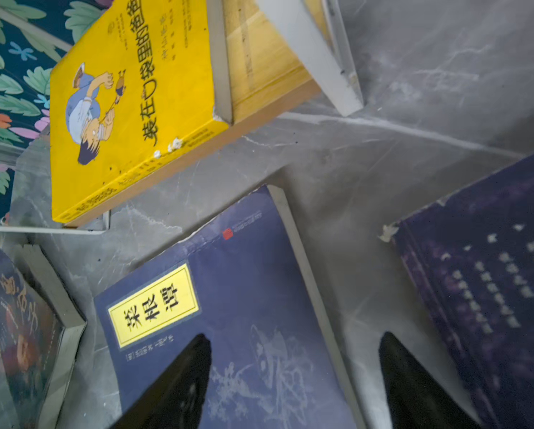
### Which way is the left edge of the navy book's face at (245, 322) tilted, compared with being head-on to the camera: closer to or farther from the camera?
farther

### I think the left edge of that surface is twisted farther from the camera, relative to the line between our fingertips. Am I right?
yes

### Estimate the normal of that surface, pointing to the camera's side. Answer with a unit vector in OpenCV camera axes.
x=-0.53, y=-0.06, z=-0.84

